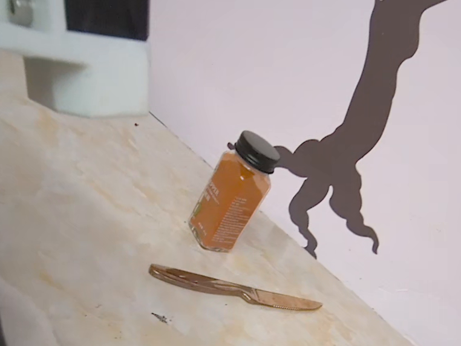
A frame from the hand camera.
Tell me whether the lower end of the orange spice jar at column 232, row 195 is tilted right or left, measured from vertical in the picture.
left
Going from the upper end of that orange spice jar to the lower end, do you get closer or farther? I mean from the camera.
farther
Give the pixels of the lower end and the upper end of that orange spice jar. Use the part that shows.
column 204, row 247 and column 263, row 138
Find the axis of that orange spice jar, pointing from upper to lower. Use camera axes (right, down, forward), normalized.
[-0.49, 0.82, 0.30]
